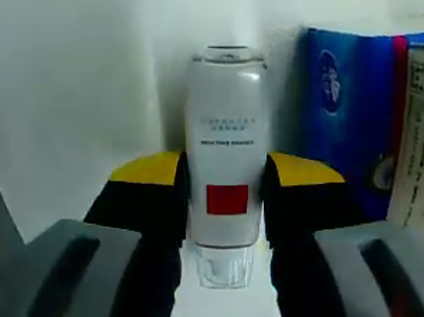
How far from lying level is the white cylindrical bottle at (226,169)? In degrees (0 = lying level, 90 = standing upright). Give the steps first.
Ends: lower (219,287); upper (231,47)
Axis, upper to lower (right, down, forward): x=-0.02, y=0.90, z=0.43
Up: x=0.09, y=0.47, z=-0.88
Result: 3 degrees.
